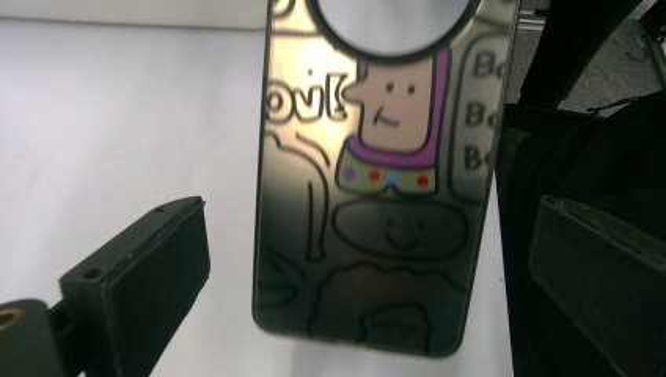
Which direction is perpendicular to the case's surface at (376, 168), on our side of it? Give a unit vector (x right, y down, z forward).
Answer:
[-0.10, 0.19, -0.98]
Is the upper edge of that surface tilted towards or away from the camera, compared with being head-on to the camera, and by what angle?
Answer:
8 degrees towards
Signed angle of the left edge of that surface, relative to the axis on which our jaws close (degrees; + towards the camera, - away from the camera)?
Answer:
-6
